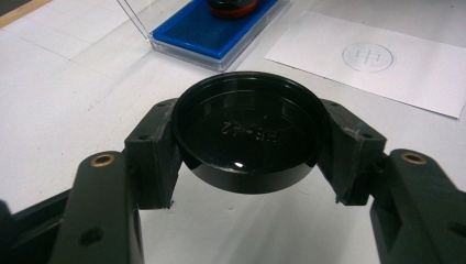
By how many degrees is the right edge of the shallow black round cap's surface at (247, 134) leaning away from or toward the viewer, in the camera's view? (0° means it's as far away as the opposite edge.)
0°.
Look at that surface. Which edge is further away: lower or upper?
Upper.
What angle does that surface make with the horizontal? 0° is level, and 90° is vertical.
5°.
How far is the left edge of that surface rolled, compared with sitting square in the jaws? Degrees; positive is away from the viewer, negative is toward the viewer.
3
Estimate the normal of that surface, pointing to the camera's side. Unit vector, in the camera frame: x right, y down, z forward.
[-0.05, -0.64, -0.77]
